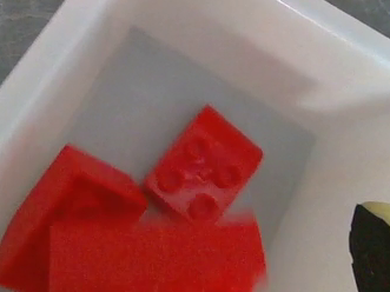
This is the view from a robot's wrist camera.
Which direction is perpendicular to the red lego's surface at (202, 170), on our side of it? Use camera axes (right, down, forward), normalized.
[0.26, -0.26, -0.93]
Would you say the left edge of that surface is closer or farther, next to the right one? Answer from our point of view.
closer
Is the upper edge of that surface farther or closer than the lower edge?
farther
